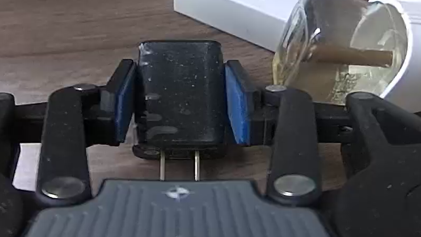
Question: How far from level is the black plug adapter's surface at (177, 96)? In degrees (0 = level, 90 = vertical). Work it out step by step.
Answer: Normal (right, down, forward): x=0.04, y=-0.35, z=-0.94
Up: x=0.07, y=-0.35, z=-0.93
Result: 2 degrees

